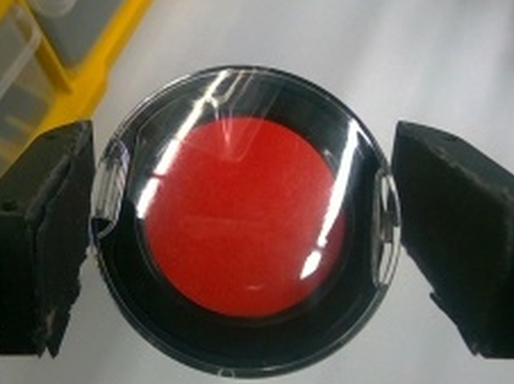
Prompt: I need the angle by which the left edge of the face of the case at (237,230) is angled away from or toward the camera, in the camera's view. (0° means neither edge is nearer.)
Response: 5 deg toward

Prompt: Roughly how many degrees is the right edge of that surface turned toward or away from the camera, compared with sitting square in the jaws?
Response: 1 deg away

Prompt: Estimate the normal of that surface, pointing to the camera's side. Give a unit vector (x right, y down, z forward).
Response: (0.13, -0.16, -0.98)

